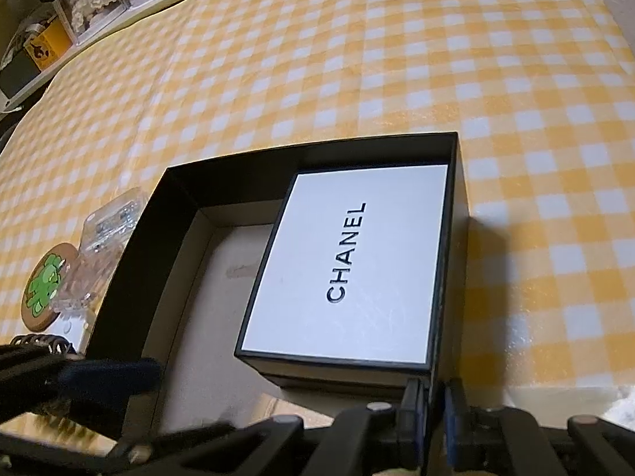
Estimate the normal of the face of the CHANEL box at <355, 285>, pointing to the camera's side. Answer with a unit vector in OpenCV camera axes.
(-0.38, -0.57, -0.73)

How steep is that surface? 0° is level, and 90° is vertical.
3 deg.

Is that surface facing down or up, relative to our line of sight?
Up.

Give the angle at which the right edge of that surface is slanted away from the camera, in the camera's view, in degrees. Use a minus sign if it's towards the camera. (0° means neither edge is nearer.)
-21

